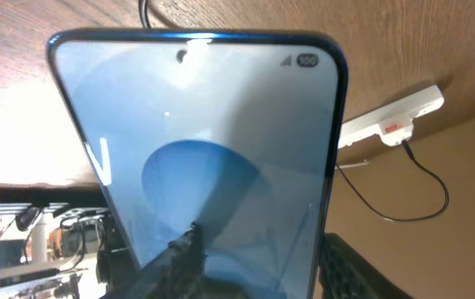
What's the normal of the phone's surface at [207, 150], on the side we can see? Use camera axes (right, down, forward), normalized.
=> [-0.21, 0.46, -0.86]
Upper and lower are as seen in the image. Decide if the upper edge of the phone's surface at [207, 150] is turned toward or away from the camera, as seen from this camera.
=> toward
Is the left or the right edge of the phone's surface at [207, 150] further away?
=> left
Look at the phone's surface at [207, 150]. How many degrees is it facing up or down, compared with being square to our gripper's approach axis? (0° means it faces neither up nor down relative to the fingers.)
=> 2° down
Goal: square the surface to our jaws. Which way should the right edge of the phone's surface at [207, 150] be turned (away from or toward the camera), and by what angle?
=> turn it 6° away from the camera
